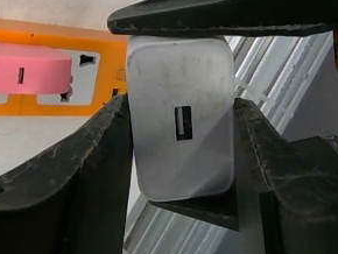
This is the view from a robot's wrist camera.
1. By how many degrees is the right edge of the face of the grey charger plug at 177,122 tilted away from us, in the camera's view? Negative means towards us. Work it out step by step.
Normal (right, down, forward): x=0.02, y=0.43, z=-0.90
Result: 3
